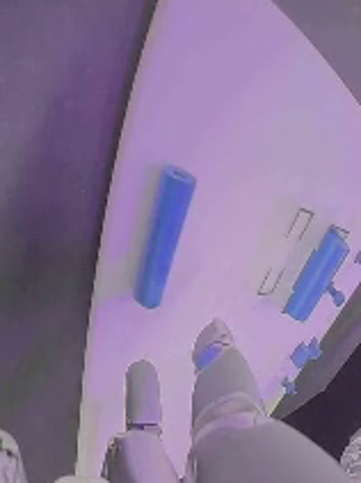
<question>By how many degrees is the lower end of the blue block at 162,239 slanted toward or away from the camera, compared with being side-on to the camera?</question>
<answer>23° away from the camera</answer>
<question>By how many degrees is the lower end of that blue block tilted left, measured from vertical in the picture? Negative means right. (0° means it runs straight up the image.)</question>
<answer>14</answer>
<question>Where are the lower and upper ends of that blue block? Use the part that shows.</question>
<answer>146,307 and 180,170</answer>
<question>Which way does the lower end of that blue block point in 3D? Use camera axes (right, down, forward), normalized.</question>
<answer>(-0.30, 0.88, 0.36)</answer>
